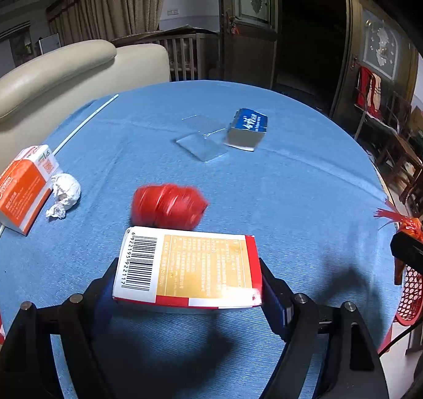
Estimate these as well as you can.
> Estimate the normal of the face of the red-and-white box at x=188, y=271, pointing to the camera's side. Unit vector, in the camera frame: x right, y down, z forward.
(0.13, -0.65, -0.75)
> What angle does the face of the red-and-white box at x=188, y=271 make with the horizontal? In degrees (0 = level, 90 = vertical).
4 deg.
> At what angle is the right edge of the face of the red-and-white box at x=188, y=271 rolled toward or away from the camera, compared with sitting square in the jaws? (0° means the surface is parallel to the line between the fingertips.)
1 deg away.
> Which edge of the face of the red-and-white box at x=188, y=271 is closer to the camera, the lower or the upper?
Lower.
